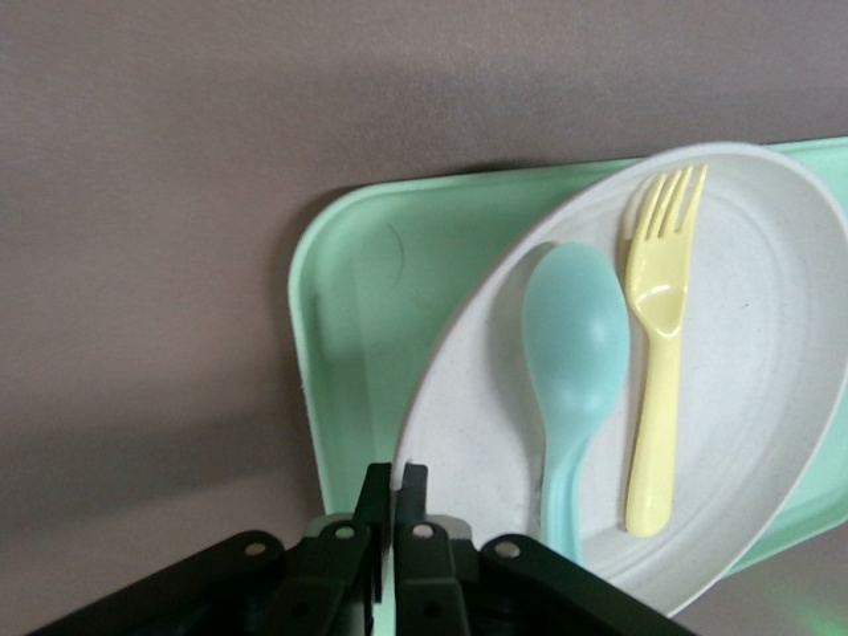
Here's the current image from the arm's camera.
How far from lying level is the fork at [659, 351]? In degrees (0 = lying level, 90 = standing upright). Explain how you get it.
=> Ends: upper [664, 169]; lower [653, 538]
Axis, lower to upper (right, down, forward): (-0.15, -0.91, -0.37)
Up: (0.35, 0.32, -0.88)
Result: 1 degree
